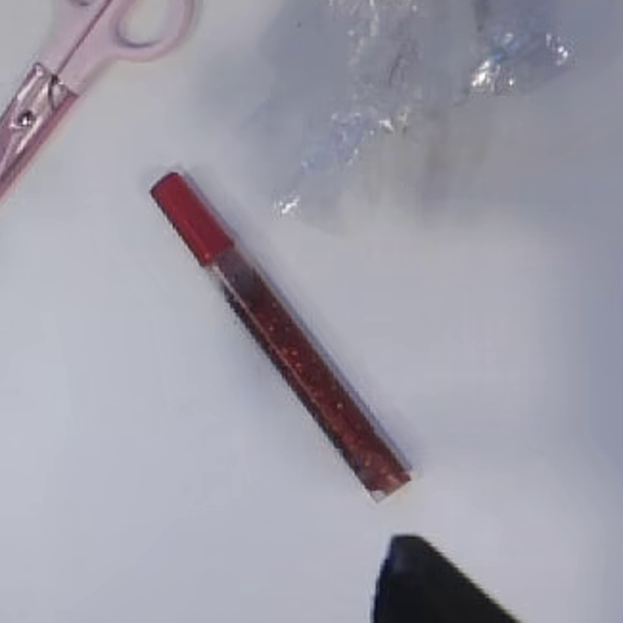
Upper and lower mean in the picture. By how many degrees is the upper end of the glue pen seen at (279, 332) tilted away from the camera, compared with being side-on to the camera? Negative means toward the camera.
2
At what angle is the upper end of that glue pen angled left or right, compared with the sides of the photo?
37 degrees left
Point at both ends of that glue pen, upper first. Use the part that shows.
(163, 178) and (399, 489)
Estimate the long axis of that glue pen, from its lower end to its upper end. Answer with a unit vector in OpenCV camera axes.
x=-0.60, y=-0.80, z=0.03
